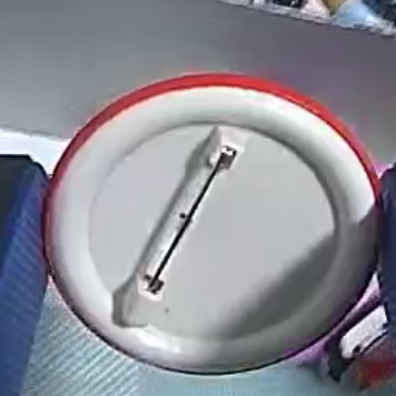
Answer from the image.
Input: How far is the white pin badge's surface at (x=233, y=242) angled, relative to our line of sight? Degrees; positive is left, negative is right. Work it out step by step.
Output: Normal (right, down, forward): x=0.08, y=0.28, z=-0.96
Result: -7
